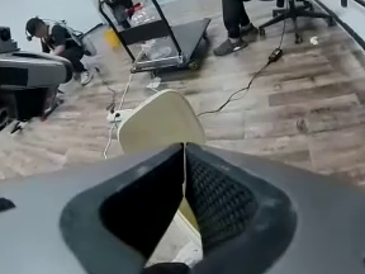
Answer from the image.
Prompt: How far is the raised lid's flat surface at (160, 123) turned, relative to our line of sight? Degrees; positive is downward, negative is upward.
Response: 26

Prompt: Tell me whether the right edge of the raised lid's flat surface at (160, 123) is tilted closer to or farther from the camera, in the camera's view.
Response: farther

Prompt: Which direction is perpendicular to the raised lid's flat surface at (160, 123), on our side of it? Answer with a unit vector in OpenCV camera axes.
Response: (0.54, 0.43, -0.73)

